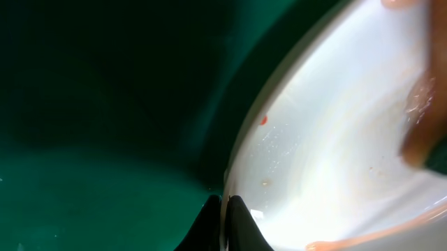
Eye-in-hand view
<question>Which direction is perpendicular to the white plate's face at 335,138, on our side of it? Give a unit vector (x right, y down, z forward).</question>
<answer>(0.24, 0.43, -0.87)</answer>
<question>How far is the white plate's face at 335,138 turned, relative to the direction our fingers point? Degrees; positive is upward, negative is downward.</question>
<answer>0</answer>
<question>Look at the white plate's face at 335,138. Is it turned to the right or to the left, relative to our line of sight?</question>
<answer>right</answer>
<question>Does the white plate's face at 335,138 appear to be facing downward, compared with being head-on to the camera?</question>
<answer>yes</answer>
